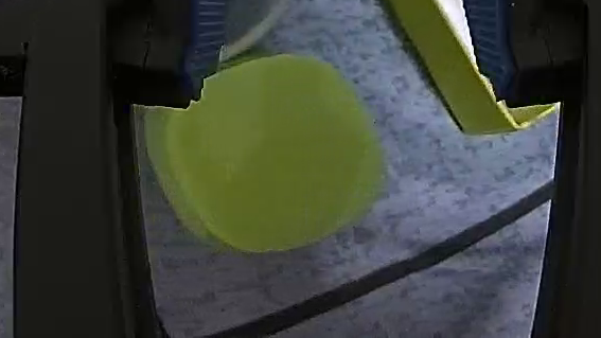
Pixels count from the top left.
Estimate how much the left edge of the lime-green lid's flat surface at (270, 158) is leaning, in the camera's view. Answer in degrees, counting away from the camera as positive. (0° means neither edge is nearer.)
-12

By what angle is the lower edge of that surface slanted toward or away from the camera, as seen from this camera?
away from the camera by 2 deg

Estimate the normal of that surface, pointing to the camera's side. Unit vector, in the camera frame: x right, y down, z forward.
(0.26, 0.05, -0.97)

